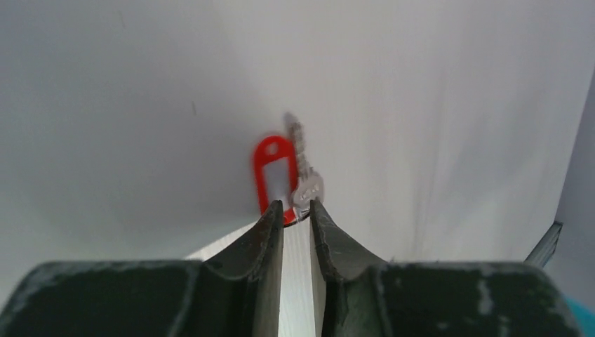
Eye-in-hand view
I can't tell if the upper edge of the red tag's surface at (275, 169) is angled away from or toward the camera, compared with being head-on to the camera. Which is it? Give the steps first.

Normal (right, down, forward): [0.60, 0.25, -0.76]
Result: toward

